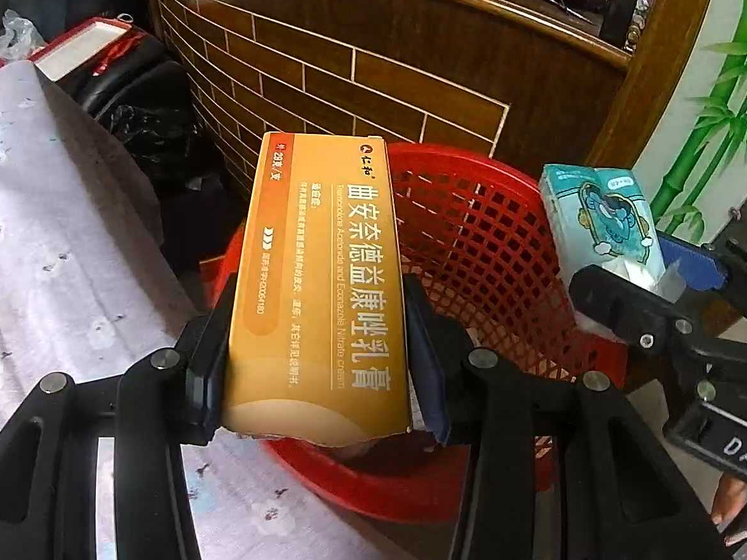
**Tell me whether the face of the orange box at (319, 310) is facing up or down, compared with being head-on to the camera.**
up

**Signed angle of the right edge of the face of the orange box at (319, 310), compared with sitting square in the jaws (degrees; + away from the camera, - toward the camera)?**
6

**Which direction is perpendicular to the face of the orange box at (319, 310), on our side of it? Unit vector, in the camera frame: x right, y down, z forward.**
[0.21, -0.49, -0.85]

